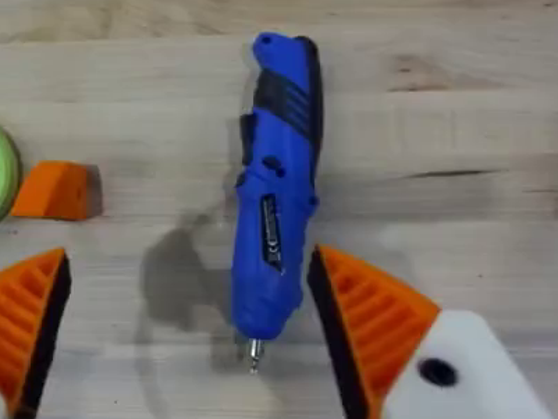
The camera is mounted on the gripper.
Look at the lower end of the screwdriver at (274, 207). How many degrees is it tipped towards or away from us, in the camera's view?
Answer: towards by 7 degrees
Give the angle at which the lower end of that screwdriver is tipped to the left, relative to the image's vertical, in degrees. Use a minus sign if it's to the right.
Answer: 7
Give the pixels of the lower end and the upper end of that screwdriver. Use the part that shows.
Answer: (252, 372) and (297, 34)
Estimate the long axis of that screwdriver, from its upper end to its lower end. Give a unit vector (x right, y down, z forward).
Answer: x=-0.12, y=0.99, z=-0.10
